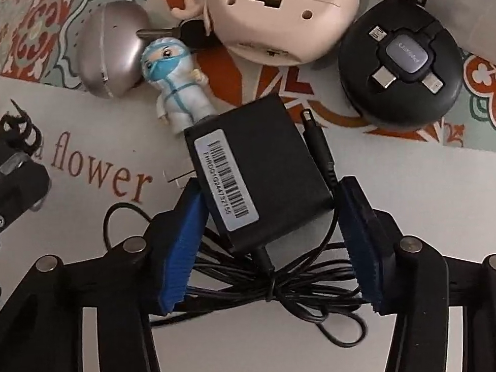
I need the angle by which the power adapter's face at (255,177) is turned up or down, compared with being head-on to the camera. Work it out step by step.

Normal (right, down, forward): (-0.13, -0.17, -0.98)
Result: Up by 11°.

